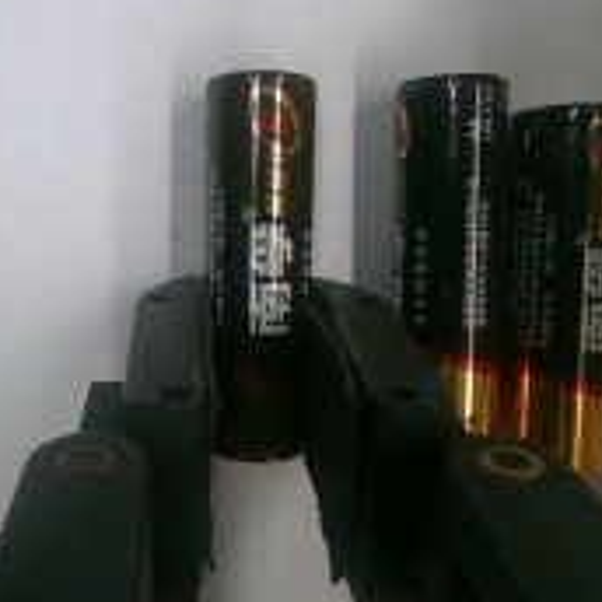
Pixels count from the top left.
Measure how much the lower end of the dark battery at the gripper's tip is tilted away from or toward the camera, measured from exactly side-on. 7° away
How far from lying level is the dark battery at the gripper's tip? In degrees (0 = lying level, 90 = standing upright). 2°
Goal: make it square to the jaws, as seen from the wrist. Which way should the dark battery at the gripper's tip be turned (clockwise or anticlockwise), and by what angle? turn it 1° clockwise
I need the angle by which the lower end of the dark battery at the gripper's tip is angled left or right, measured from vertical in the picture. 0°
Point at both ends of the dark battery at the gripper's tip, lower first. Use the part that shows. 257,460 and 260,71
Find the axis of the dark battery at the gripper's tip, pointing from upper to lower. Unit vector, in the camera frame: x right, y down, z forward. [-0.02, 0.99, 0.16]
